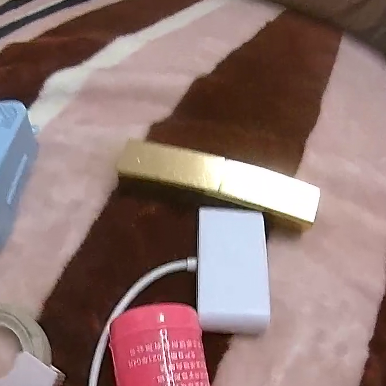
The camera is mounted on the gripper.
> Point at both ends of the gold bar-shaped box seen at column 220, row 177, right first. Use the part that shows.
column 317, row 212 and column 120, row 152
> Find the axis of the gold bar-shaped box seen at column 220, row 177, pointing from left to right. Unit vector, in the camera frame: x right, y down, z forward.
(0.96, 0.28, -0.06)
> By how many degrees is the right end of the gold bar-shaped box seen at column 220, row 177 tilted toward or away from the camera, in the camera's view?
0 degrees
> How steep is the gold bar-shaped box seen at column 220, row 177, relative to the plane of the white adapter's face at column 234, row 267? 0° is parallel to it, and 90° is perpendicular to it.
3 degrees
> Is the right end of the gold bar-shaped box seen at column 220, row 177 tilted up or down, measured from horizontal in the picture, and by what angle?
17 degrees down
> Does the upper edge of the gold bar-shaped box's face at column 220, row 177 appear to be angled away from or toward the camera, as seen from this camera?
Away from the camera
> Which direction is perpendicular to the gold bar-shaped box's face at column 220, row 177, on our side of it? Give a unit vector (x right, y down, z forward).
(0.05, -0.40, -0.92)
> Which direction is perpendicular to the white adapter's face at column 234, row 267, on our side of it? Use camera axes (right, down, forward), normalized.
(0.08, -0.65, -0.75)
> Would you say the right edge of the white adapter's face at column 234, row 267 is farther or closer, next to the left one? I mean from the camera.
Farther
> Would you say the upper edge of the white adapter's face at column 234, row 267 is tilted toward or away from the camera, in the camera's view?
Away from the camera
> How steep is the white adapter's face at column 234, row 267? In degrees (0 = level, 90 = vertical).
4 degrees
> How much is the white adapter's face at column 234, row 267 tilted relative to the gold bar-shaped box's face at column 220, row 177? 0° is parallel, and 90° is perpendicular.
17 degrees
